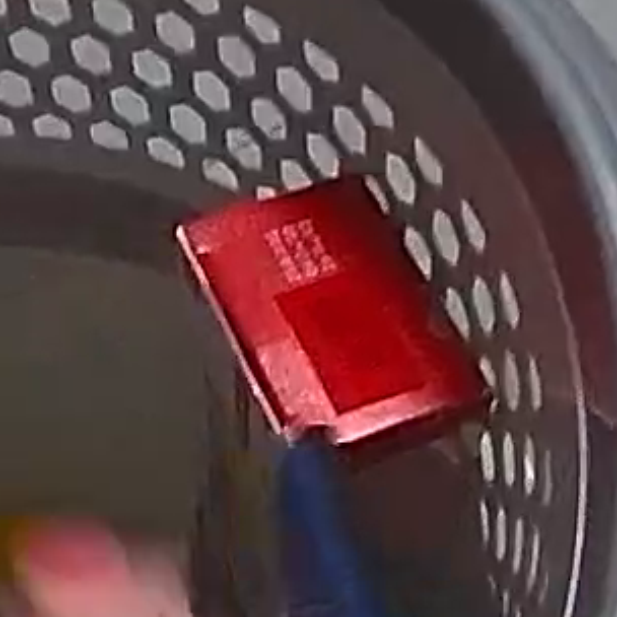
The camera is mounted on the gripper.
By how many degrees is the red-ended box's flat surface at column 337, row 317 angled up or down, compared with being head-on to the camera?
33 deg up
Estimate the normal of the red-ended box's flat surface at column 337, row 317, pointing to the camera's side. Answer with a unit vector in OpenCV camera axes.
(0.00, -0.55, -0.83)
